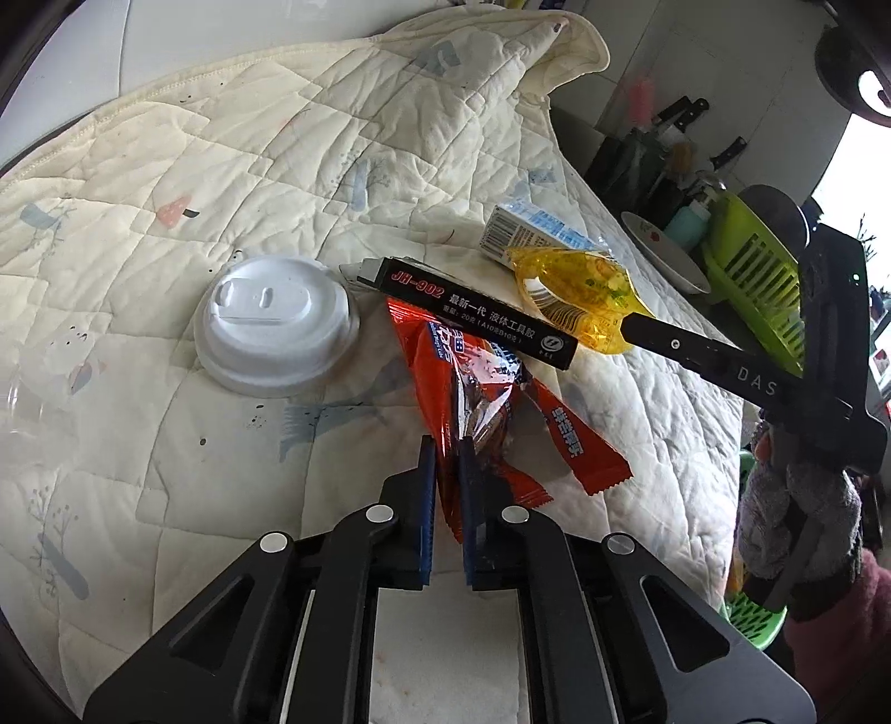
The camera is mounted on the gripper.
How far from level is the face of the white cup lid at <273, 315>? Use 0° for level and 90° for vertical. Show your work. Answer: Normal (right, down, forward): (0.37, -0.55, -0.75)
Up: (0.30, -0.58, -0.76)
Result: 4°
